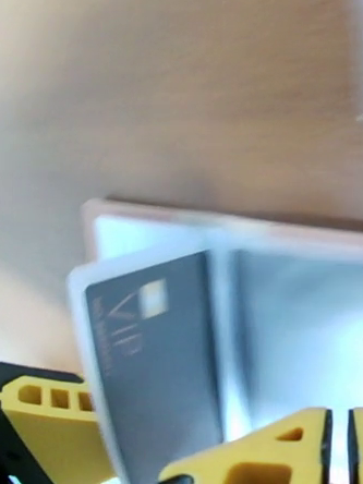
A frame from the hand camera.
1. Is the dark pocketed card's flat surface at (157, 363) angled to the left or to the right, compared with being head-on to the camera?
Right.
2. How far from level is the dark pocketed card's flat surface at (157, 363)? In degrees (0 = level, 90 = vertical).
86°.
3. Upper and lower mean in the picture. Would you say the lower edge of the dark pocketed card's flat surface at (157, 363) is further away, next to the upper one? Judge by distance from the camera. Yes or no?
Yes.
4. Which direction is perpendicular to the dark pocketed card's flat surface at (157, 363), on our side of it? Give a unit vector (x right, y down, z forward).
(0.71, 0.13, -0.69)
